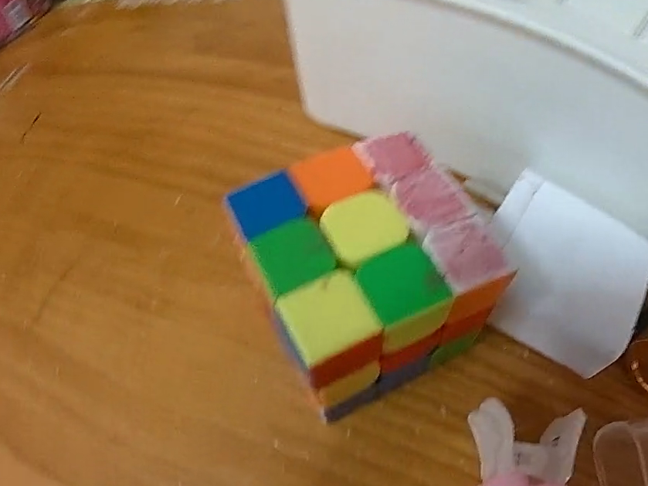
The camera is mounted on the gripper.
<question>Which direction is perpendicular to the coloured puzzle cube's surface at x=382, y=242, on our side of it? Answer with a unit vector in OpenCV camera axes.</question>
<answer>[-0.06, -0.56, -0.83]</answer>
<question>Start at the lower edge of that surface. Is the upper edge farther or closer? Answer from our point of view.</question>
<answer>farther</answer>
